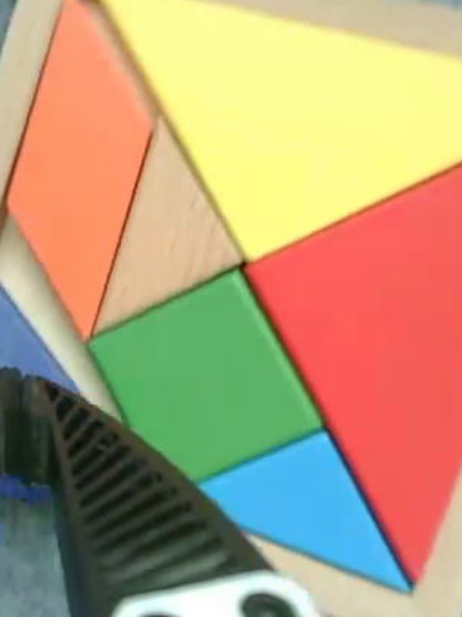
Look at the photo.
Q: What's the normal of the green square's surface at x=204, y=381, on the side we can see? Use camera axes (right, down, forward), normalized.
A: x=0.03, y=0.05, z=-1.00
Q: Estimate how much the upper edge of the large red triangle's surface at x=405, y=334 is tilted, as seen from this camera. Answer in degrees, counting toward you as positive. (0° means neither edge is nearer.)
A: 5
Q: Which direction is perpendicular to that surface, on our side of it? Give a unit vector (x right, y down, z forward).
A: x=0.04, y=0.06, z=-1.00
